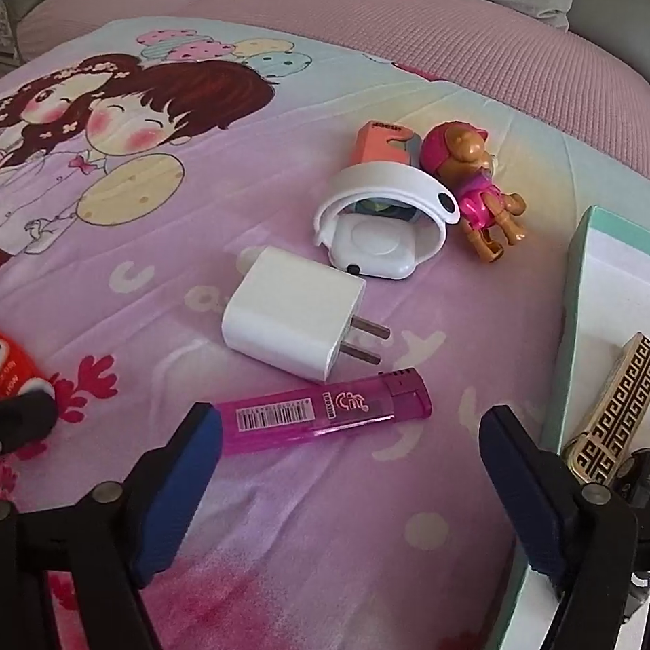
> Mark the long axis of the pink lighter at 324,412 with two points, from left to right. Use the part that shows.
218,433 and 428,386
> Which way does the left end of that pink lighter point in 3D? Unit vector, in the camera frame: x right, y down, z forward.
(-0.97, 0.19, -0.15)
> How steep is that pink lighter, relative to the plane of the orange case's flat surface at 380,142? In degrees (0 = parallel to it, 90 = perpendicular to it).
4 deg.
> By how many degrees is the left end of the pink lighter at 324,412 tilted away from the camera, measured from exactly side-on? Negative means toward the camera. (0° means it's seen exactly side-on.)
-7
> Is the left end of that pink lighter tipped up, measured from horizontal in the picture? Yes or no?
No.
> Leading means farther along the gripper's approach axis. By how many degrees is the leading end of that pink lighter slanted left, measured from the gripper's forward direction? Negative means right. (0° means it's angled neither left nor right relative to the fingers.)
-75
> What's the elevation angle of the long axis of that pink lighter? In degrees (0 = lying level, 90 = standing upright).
0 deg.
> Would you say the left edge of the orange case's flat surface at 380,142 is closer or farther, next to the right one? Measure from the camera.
Closer.
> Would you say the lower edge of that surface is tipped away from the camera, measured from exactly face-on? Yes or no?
No.
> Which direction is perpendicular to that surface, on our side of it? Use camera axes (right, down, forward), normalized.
(0.11, -0.51, -0.85)
